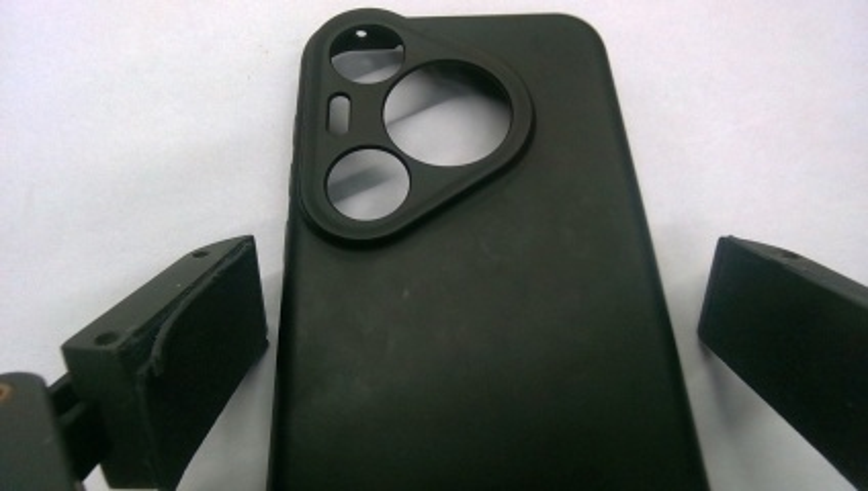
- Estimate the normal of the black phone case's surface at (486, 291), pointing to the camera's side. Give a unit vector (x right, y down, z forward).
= (0.01, -0.35, -0.94)
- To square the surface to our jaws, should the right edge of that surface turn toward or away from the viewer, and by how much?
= turn it 1 degree toward the viewer
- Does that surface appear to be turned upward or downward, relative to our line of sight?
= up
